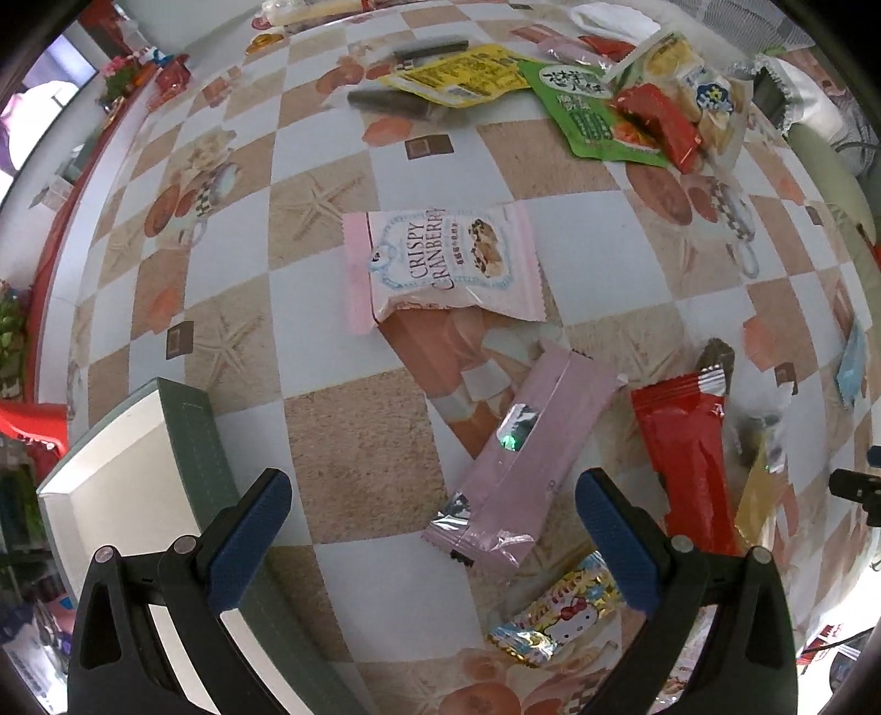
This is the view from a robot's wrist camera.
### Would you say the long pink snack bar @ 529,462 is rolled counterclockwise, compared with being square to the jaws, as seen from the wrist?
No.

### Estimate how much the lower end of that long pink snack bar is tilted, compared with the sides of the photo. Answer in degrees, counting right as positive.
-28

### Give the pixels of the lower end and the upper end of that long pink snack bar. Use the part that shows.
468,566 and 581,352

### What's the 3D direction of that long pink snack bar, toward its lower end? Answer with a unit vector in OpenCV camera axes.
(-0.48, 0.86, -0.17)

